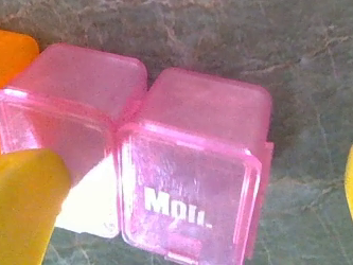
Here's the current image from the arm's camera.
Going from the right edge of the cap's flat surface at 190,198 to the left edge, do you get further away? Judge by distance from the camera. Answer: Yep
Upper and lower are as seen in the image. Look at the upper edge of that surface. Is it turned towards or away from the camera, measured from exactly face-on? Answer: Towards
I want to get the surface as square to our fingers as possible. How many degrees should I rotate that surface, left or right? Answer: Turn it right by 14°
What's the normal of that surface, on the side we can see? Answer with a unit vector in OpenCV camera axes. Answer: (-0.29, 0.62, -0.73)
